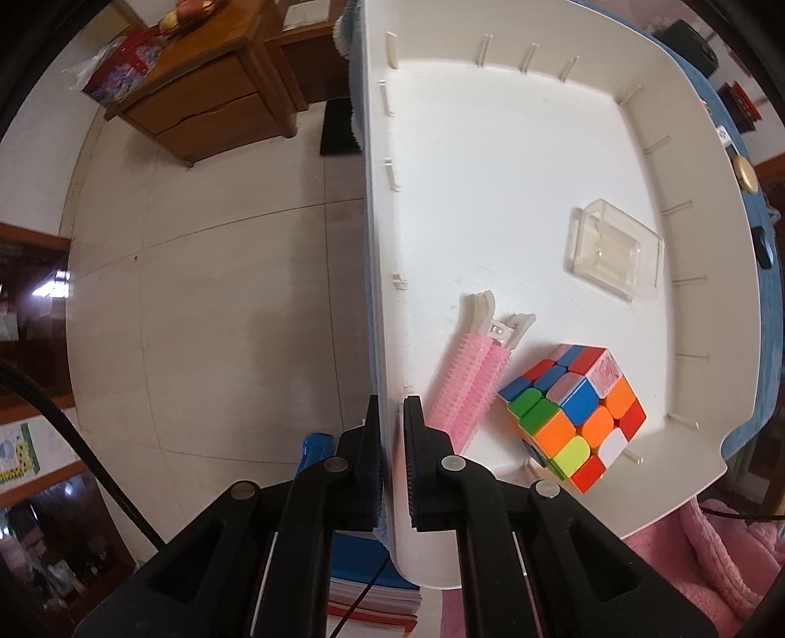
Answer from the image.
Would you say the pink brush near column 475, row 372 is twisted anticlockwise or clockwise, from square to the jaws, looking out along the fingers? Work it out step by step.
Ends: upper column 505, row 296; lower column 442, row 447
Axis, lower to upper (right, down, forward): (0.38, -0.92, 0.04)
Fingers: (-0.01, -0.23, 0.97)
Result: clockwise
